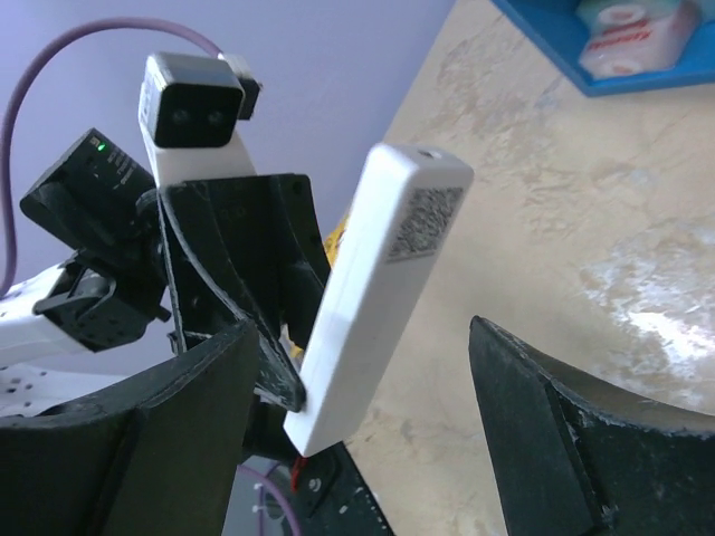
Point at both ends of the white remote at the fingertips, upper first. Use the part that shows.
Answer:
(425, 144) and (314, 459)
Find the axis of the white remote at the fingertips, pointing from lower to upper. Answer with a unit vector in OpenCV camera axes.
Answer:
x=0.26, y=-0.82, z=-0.52
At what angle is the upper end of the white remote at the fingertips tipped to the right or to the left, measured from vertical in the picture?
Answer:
to the right by 19 deg
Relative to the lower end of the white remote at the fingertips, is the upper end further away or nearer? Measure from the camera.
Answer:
nearer
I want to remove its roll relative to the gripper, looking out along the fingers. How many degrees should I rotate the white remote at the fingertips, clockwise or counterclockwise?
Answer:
turn it counterclockwise by 16 deg
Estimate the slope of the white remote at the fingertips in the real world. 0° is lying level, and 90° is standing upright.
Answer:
20 deg
